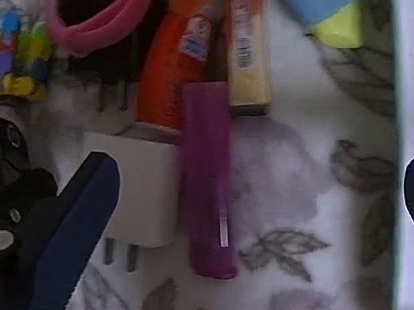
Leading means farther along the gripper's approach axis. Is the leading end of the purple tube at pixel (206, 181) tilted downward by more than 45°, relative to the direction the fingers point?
No.

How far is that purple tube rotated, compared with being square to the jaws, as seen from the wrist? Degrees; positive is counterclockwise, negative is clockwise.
1

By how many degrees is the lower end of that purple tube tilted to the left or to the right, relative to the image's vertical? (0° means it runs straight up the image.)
To the right by 1°.

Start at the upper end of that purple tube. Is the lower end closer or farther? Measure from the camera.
Farther.

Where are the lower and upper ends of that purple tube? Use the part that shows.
(209, 280) and (204, 80)

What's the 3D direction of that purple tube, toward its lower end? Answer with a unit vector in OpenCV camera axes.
x=0.01, y=0.99, z=0.11

